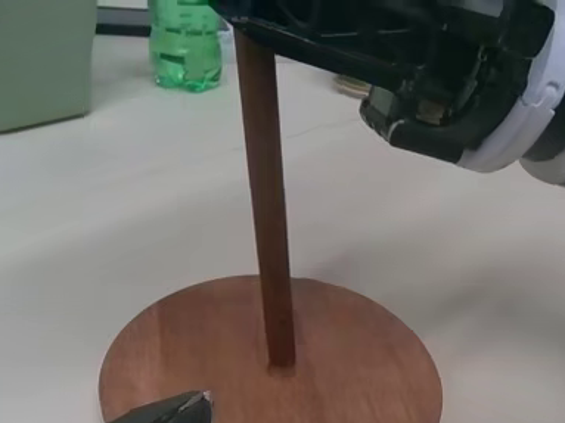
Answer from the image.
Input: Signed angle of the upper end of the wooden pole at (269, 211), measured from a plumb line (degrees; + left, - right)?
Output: 7
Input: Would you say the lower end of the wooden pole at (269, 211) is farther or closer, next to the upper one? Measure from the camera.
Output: Farther.
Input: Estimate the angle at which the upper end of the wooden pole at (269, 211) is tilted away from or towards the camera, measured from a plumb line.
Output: 1 deg towards.
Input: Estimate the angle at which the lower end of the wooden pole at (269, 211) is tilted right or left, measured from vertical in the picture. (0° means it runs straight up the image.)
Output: 5 deg right.
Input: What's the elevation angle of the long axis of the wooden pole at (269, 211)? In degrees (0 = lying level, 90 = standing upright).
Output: 83 deg.
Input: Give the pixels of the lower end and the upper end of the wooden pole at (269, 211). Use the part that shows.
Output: (284, 369) and (252, 31)
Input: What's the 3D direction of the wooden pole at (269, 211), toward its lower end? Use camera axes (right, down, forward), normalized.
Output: x=0.06, y=0.87, z=0.49
